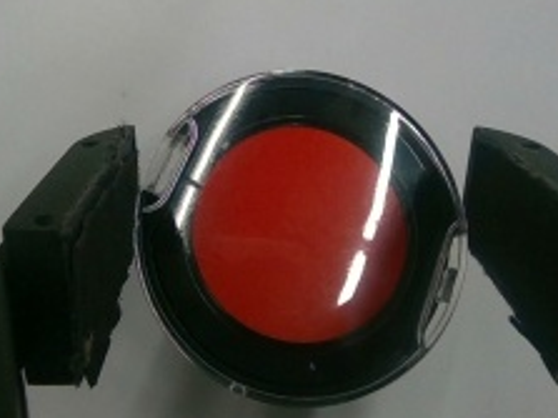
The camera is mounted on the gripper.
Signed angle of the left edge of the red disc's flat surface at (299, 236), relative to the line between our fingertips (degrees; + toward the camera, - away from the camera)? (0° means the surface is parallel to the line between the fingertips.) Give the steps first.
Normal (right, down, forward): (0.13, -0.21, -0.97)
Line between the fingertips: (1.00, 0.00, 0.04)
Result: 5
